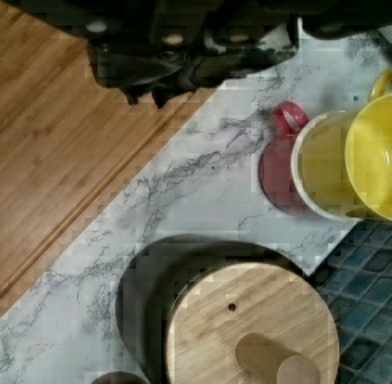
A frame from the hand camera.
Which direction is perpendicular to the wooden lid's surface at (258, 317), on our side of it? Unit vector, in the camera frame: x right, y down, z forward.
x=0.35, y=-0.09, z=-0.93

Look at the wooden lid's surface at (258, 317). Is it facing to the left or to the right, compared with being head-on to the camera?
Right

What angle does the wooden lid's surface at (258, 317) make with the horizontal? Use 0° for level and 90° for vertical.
5 degrees

